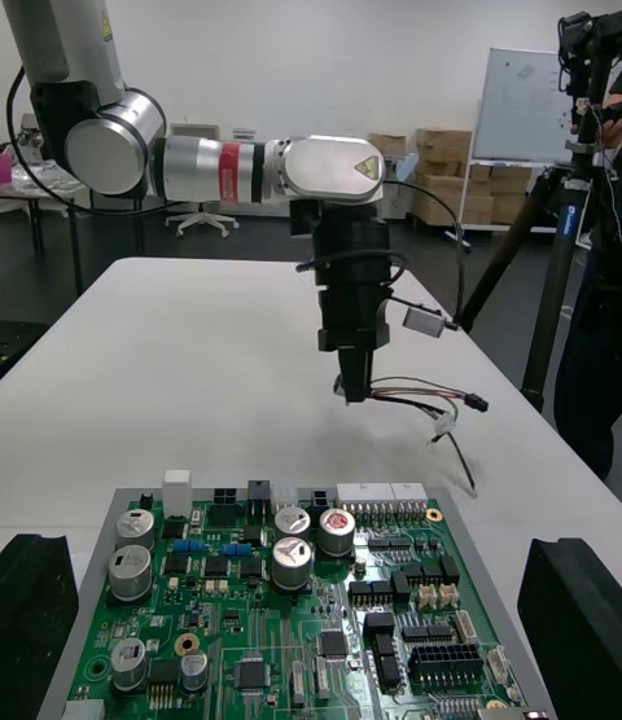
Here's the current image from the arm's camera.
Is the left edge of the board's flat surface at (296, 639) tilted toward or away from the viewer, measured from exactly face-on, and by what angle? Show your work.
Normal (right, down, forward): (0.07, -0.88, -0.47)
Result: Toward by 4°
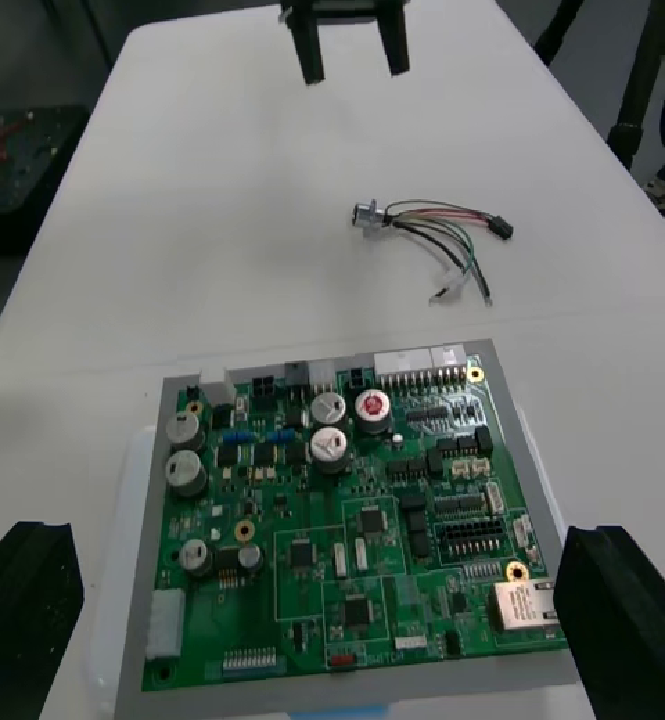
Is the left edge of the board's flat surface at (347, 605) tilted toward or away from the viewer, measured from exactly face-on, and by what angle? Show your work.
Normal (right, down, forward): (-0.10, -0.55, -0.83)
Result: Away by 5°
